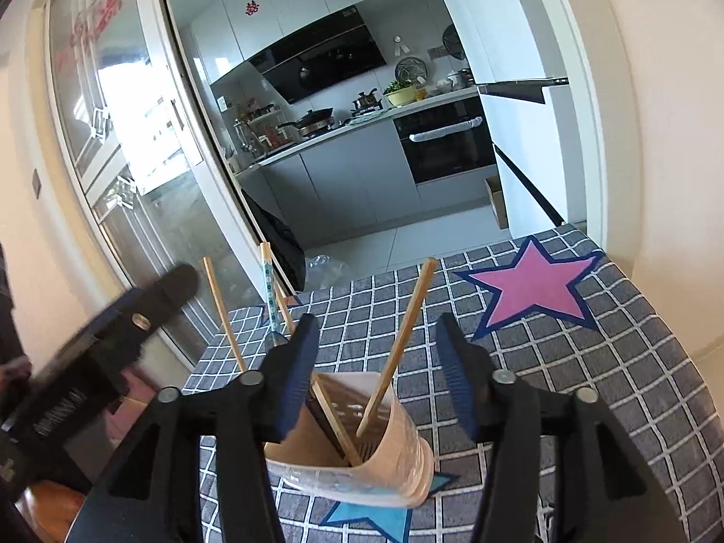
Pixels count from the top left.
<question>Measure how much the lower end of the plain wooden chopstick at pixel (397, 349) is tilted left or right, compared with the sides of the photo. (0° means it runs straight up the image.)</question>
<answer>Left by 22°</answer>
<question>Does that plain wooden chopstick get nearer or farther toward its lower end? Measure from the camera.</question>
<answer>Farther</answer>
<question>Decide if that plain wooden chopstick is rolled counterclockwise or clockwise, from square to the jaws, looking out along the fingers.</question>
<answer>Clockwise</answer>
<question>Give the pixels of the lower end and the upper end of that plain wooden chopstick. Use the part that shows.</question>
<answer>(358, 439) and (432, 258)</answer>
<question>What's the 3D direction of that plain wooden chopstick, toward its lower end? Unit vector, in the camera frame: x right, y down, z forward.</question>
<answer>[-0.30, 0.92, 0.25]</answer>
